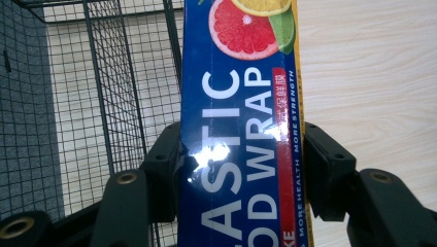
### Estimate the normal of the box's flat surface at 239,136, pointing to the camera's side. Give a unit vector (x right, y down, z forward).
(-0.06, -0.19, -0.98)

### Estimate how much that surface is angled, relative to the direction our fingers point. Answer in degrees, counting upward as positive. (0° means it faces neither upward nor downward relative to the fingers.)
28

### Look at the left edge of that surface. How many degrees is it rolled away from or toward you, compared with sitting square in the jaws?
4° away from me

